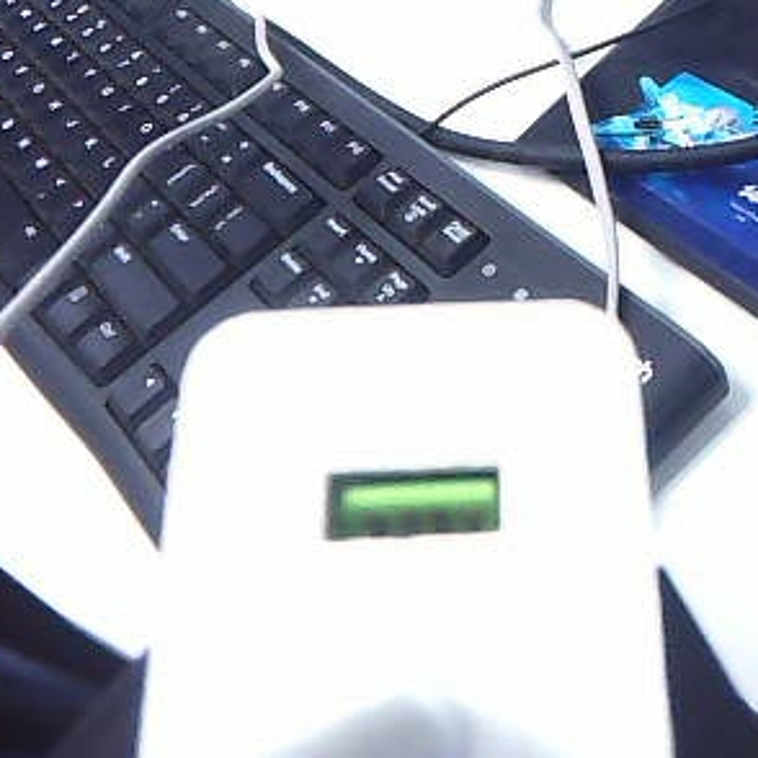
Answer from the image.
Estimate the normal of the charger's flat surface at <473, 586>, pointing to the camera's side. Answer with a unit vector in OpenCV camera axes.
(-0.13, -0.27, -0.96)

